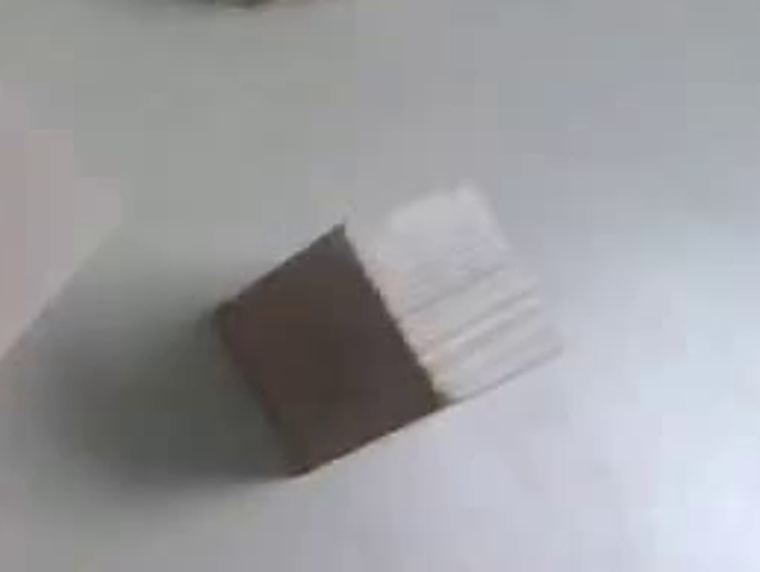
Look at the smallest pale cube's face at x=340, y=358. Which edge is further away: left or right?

the left edge

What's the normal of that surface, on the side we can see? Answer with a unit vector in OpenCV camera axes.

[-0.57, 0.21, -0.79]

